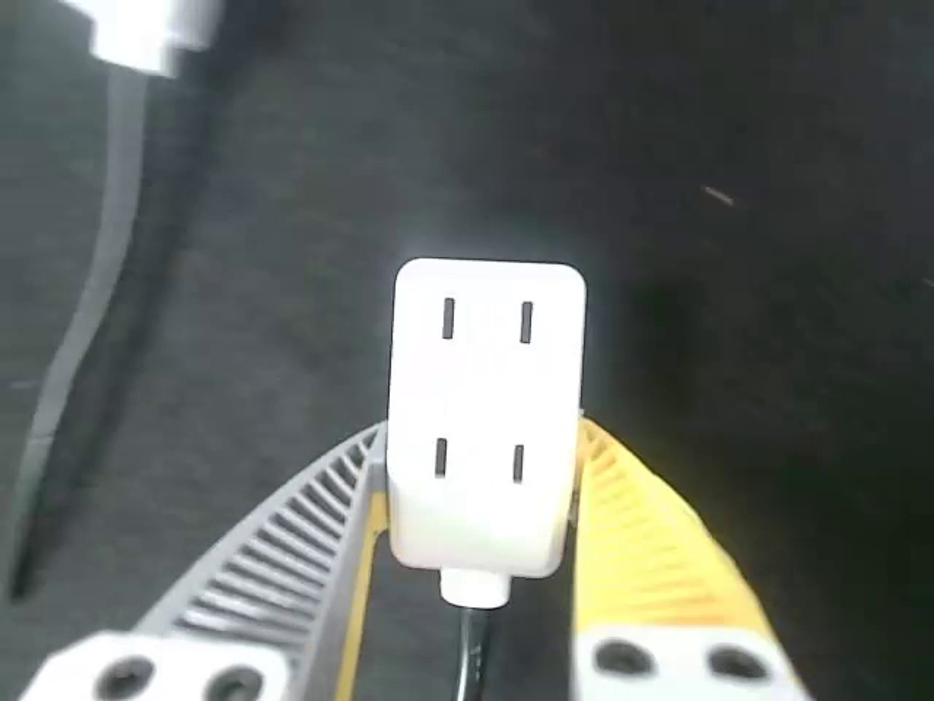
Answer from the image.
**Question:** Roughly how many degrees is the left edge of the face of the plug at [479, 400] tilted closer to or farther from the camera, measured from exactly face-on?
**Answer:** farther by 6 degrees

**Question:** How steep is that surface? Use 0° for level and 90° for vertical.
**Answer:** 5 degrees

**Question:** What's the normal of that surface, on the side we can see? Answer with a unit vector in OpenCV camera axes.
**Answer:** x=-0.12, y=-0.02, z=-0.99

